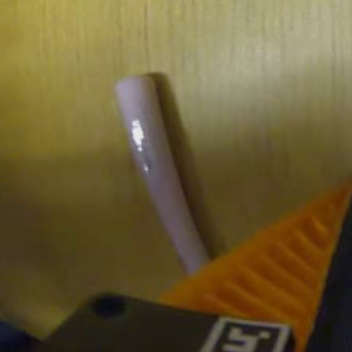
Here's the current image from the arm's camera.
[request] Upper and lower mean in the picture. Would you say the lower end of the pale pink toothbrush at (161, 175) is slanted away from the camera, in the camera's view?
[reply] yes
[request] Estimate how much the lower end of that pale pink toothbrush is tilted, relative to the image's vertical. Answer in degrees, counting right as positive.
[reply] 20
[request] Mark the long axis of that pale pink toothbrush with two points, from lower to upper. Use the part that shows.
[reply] (201, 272) and (132, 76)
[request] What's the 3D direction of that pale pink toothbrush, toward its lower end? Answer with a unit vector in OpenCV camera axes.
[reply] x=0.26, y=0.94, z=0.20
